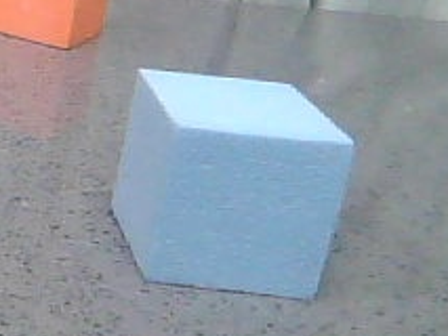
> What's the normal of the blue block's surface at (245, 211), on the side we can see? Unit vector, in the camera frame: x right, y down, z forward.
x=0.25, y=0.40, z=-0.88
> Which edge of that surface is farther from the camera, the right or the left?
The right edge.
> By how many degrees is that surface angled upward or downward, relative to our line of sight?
Downward by 27 degrees.
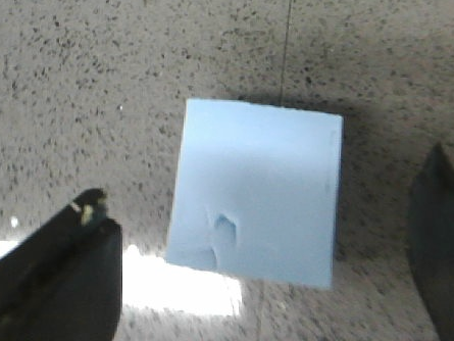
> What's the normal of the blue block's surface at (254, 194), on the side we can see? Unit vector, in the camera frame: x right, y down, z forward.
x=-0.06, y=-0.05, z=-1.00
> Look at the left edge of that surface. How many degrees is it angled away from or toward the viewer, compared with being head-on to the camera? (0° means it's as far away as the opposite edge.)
Away from the viewer by 1 degree.
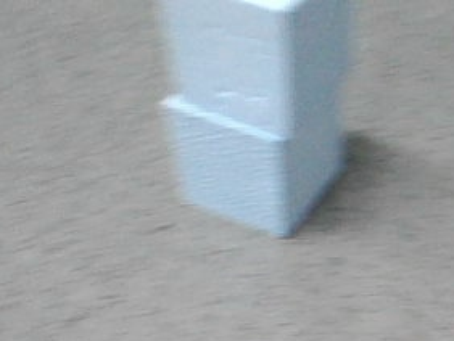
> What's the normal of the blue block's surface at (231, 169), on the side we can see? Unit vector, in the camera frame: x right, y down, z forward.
x=-0.54, y=0.57, z=-0.62
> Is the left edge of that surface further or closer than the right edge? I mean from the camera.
Further.
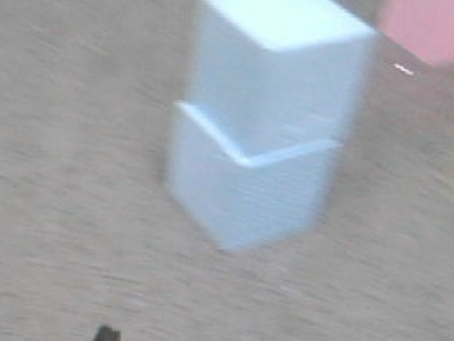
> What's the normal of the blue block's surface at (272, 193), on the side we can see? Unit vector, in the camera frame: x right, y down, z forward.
x=0.55, y=0.55, z=-0.63
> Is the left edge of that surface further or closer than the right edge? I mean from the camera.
Closer.
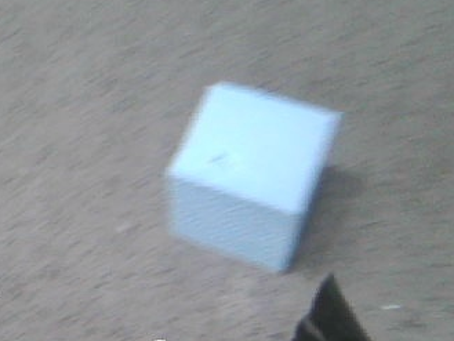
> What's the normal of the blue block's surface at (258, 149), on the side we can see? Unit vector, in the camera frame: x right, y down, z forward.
x=0.07, y=-0.58, z=-0.81
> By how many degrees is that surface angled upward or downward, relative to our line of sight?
Upward by 37 degrees.
